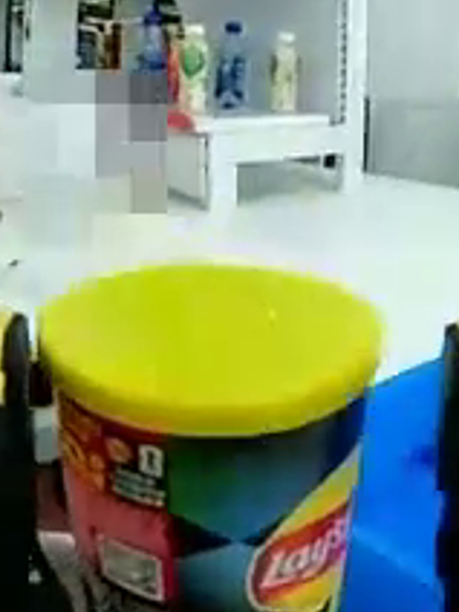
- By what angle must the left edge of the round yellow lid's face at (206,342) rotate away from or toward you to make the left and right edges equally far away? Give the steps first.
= Normal (right, down, forward): [0.08, -0.88, -0.47]
Result: turn it away from me by 7 degrees
